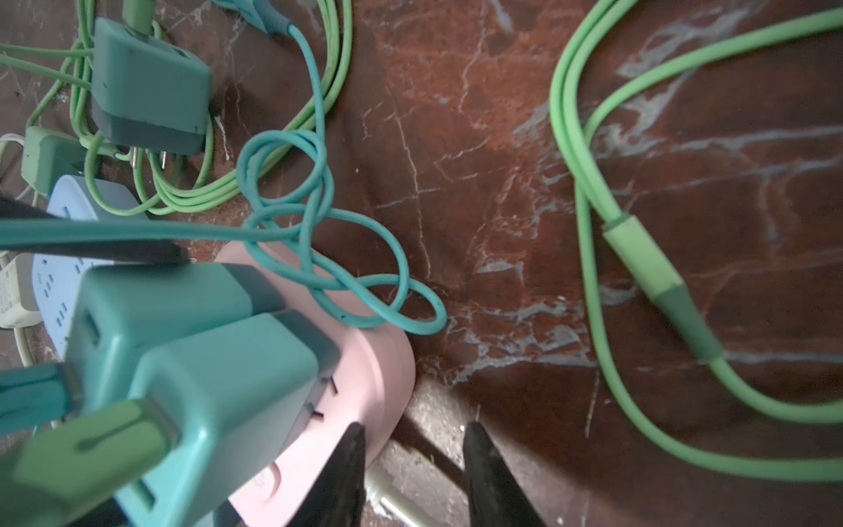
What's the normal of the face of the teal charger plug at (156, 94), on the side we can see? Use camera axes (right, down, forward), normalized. (0.72, 0.59, -0.37)
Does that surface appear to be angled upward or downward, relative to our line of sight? Downward
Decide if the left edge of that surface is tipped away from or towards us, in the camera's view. Towards us
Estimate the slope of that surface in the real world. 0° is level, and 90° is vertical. 85 deg
